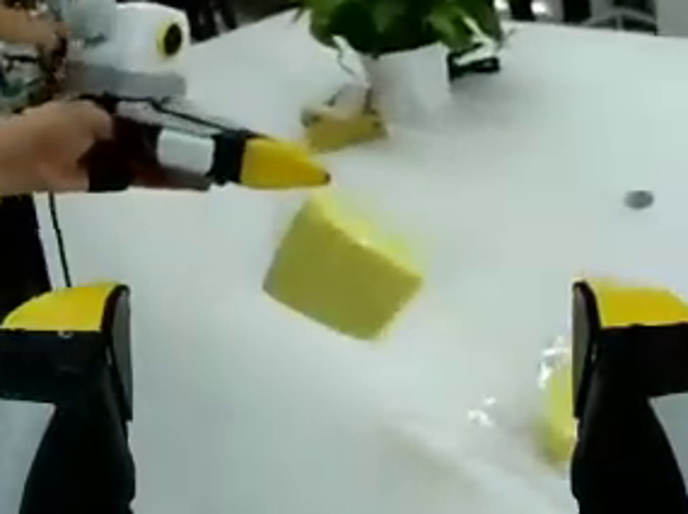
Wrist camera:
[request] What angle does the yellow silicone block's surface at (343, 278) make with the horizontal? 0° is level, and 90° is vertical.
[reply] 70°.
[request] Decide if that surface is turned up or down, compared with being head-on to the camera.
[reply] Down.
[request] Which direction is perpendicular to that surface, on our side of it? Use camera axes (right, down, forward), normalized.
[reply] [-0.22, 0.35, -0.91]
